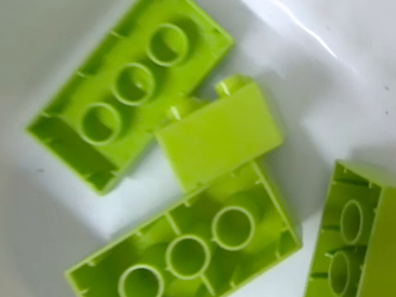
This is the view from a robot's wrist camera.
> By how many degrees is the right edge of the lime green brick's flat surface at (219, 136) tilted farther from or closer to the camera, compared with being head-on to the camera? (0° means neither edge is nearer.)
Closer by 9 degrees
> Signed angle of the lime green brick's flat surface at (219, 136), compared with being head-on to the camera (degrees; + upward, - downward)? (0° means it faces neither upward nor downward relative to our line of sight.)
-7
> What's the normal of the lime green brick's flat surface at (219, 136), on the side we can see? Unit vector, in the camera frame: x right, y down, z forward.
x=-0.20, y=0.15, z=-0.97
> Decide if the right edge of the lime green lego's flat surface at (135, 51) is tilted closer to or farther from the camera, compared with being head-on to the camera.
Closer
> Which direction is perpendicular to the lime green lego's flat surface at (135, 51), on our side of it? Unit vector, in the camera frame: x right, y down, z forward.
x=-0.21, y=0.14, z=-0.97
